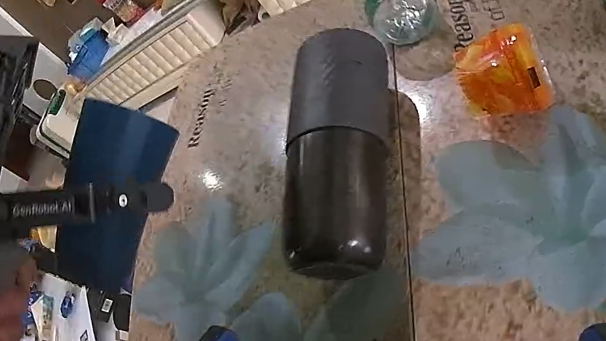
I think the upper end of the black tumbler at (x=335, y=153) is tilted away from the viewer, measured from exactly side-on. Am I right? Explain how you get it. Ends: upper (x=341, y=28); lower (x=335, y=278)
Axis, lower to upper (right, down, forward): (0.04, -0.93, 0.37)
Result: Yes
